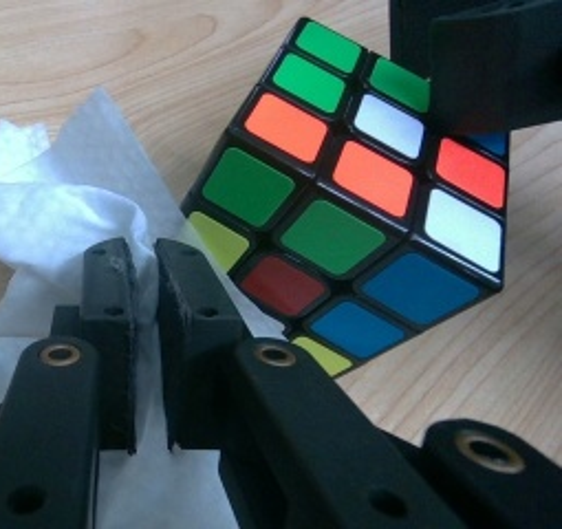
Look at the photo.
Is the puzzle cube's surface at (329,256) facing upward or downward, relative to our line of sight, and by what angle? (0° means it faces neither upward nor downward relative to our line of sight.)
42° down.
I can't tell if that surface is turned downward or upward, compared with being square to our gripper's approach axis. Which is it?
Down.
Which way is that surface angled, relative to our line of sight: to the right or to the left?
Left.
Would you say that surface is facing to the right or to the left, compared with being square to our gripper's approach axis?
Left.
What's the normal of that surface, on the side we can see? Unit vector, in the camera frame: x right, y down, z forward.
x=-0.28, y=0.66, z=-0.70
